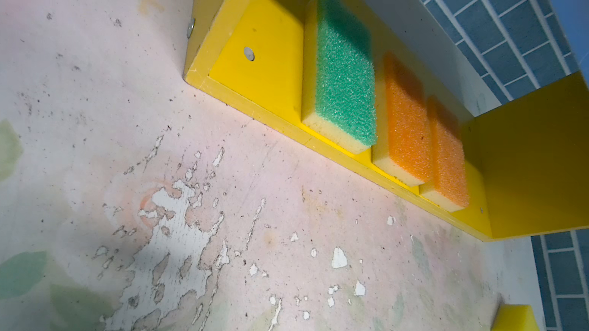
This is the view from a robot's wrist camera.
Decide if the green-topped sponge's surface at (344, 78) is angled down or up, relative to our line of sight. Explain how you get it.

Normal (right, down, forward): [0.68, -0.36, -0.64]
Result: up

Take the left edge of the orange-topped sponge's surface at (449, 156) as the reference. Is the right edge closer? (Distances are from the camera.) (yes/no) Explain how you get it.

Normal (right, down, forward): [0.68, -0.36, -0.64]
Result: no

